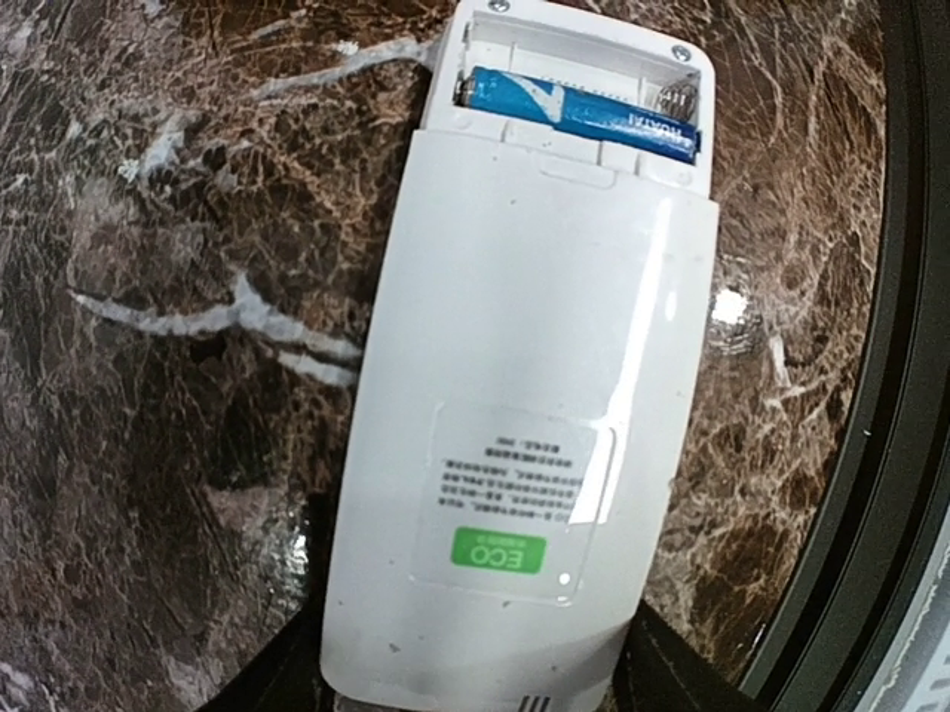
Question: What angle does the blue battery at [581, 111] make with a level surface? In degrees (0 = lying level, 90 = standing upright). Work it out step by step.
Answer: Ends: right [699, 147]; left [461, 85]
Axis, left to right (right, down, forward): [0.98, 0.20, 0.05]
Up: [0.05, 0.02, -1.00]
Result: 0 degrees

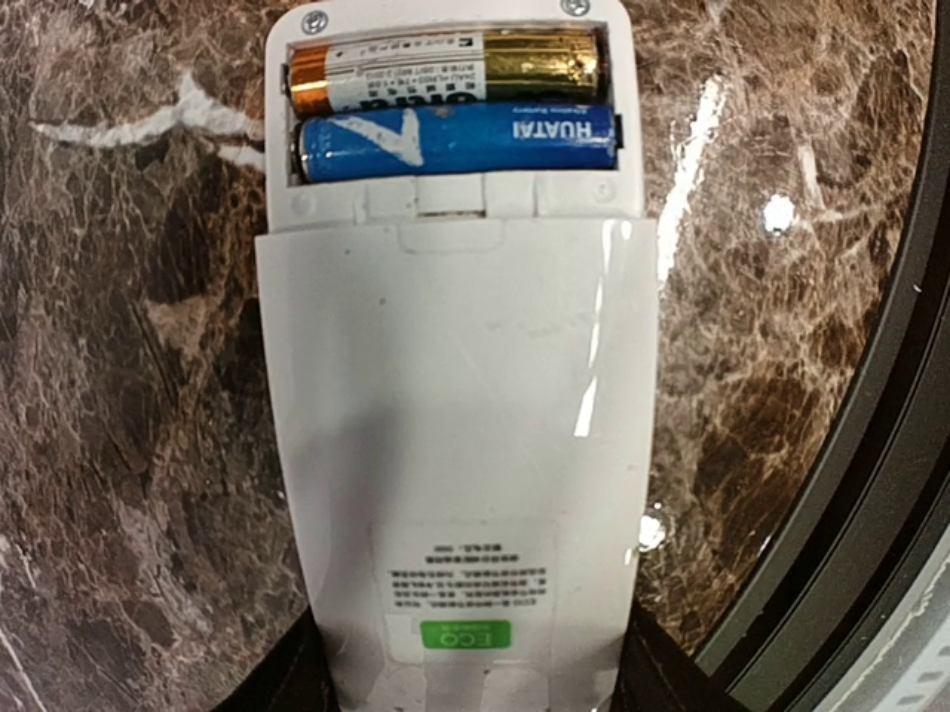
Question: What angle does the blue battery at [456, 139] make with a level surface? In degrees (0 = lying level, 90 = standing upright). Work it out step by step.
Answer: Ends: right [615, 139]; left [298, 153]
Axis, left to right (right, down, forward): [1.00, -0.02, -0.04]
Up: [-0.04, 0.23, -0.97]
Result: 0 degrees

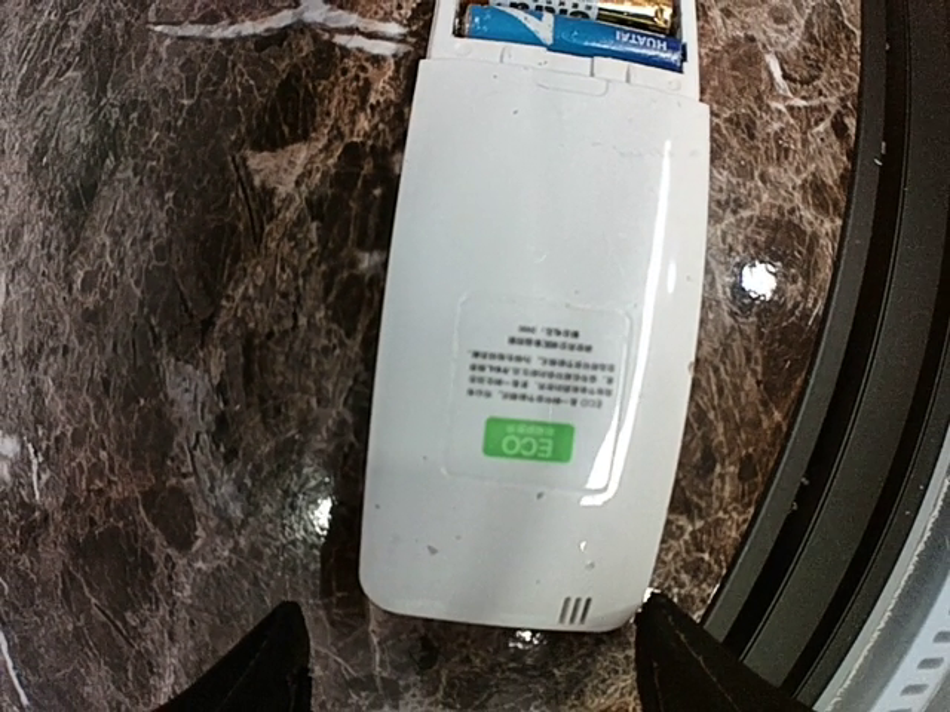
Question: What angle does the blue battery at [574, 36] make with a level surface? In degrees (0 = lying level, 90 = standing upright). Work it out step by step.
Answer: Ends: right [684, 57]; left [464, 25]
Axis, left to right (right, down, forward): [1.00, 0.09, 0.00]
Up: [-0.01, 0.06, -1.00]
Result: 1 degree

